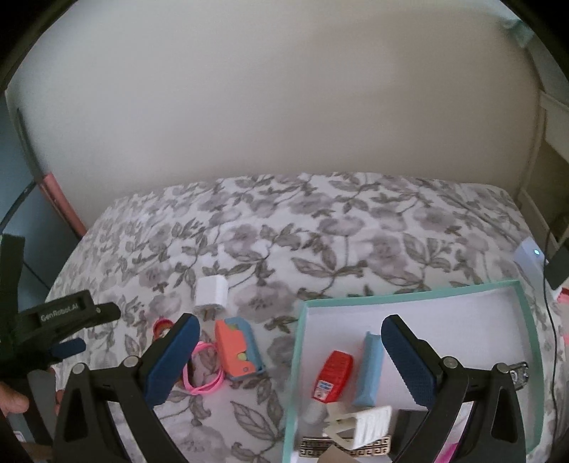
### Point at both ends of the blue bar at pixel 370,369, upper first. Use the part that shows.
375,332 and 363,406

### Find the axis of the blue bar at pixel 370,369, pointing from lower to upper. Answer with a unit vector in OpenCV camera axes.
x=0.28, y=-0.70, z=0.66

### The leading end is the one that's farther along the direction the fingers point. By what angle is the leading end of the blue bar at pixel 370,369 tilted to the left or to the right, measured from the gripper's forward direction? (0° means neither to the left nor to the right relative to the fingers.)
19 deg to the right

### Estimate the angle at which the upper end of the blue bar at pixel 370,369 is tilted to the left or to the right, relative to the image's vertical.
9 deg to the right

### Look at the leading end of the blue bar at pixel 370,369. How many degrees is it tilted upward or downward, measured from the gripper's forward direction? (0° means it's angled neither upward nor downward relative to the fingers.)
37 deg upward

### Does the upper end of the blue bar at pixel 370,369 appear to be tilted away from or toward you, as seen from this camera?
away from me

